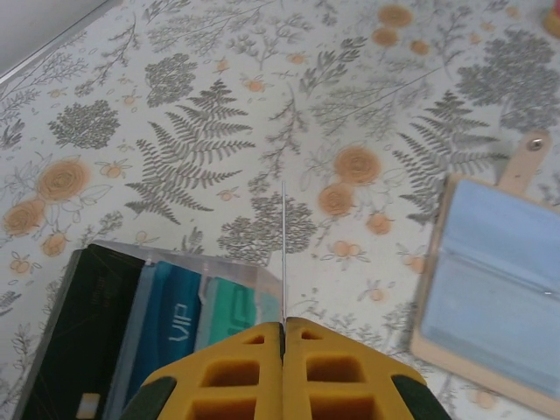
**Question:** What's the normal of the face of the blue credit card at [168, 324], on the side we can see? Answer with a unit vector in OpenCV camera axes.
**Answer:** [0.71, -0.25, -0.66]

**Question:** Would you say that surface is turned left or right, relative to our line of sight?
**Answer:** right

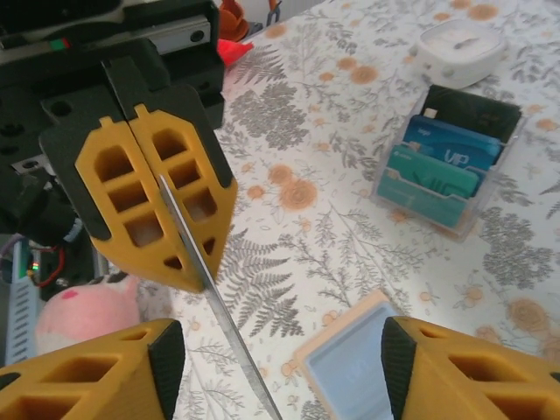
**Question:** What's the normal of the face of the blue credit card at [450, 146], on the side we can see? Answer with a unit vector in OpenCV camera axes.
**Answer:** [-0.62, 0.17, -0.77]

